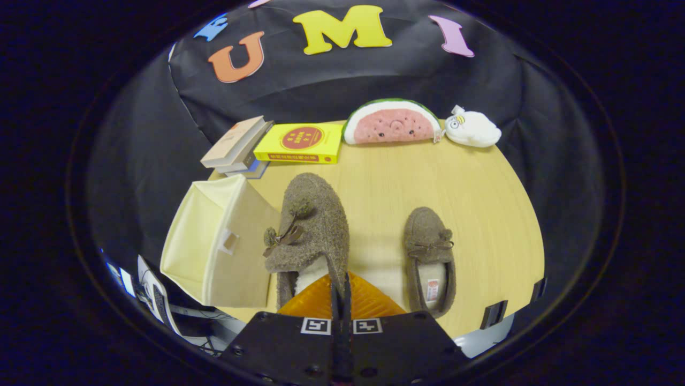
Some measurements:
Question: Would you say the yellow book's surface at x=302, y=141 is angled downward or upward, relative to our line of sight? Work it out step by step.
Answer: Normal (right, down, forward): (0.01, -0.53, -0.85)
Result: upward

